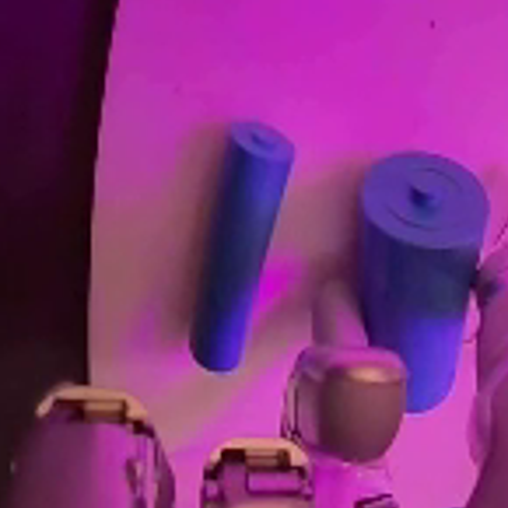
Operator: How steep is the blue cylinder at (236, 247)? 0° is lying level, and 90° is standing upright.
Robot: 1°.
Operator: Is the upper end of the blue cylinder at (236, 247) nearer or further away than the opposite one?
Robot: Nearer.
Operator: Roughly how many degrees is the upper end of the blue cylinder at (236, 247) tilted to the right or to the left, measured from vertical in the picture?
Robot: Right by 12°.
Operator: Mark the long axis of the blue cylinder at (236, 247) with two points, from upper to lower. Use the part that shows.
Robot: (266, 126) and (212, 369)
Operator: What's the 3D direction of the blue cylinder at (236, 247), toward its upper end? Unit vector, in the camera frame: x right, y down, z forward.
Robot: x=0.24, y=-0.82, z=-0.51
